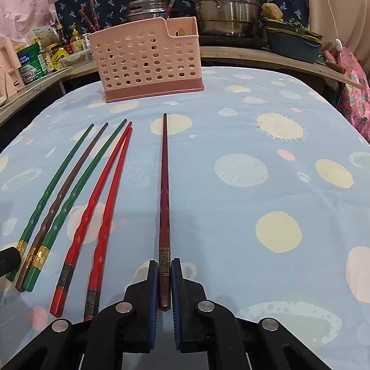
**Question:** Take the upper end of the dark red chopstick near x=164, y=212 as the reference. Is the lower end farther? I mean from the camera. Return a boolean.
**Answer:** False

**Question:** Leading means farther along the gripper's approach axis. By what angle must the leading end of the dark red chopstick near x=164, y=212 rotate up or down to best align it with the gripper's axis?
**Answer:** Turn it 38 degrees down

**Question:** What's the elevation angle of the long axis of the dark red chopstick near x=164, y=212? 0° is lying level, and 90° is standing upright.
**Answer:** 0 degrees

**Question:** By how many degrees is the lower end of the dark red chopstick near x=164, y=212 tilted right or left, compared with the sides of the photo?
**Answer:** 0 degrees

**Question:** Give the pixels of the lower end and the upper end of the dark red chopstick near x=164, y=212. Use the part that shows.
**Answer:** x=164, y=311 and x=164, y=113

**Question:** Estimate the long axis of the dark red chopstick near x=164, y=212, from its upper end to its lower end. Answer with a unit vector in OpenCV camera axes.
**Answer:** [0.06, 0.70, -0.72]

